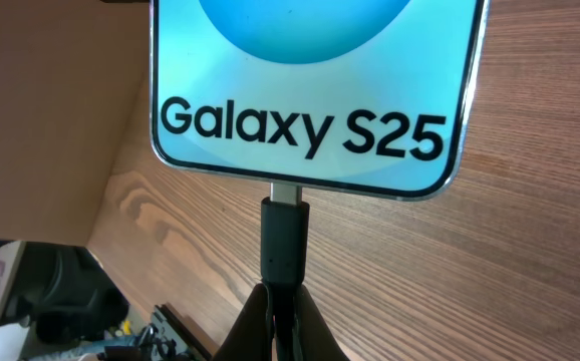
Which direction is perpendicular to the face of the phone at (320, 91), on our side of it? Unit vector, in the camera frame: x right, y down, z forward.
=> x=-0.22, y=0.17, z=-0.96
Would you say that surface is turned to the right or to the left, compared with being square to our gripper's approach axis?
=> left
